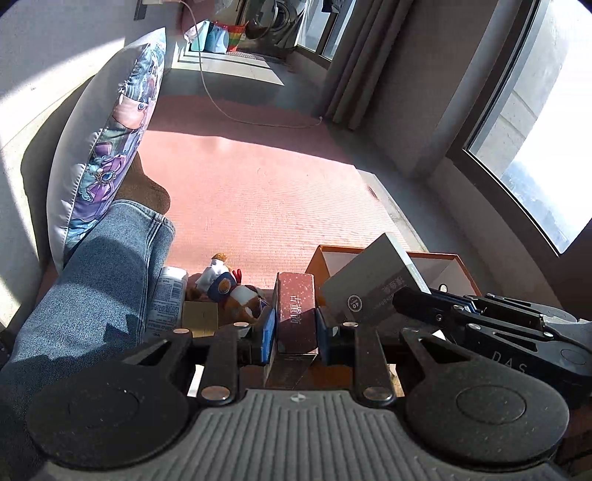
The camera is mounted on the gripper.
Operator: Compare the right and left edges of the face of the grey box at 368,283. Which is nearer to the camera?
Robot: The right edge.
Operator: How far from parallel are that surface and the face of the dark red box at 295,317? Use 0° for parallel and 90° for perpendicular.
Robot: 59 deg.
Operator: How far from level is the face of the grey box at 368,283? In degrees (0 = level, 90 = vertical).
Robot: 73 deg.
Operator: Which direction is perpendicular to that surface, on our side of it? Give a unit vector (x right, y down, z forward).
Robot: [-0.71, -0.08, -0.70]
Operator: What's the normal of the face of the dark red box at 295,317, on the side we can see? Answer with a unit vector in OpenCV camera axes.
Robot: [0.06, -0.67, -0.74]
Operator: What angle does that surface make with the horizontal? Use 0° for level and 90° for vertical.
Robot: 14 deg.
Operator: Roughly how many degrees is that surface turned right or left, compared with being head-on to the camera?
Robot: Right by 4 deg.
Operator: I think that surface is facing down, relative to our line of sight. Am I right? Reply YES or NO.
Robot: NO
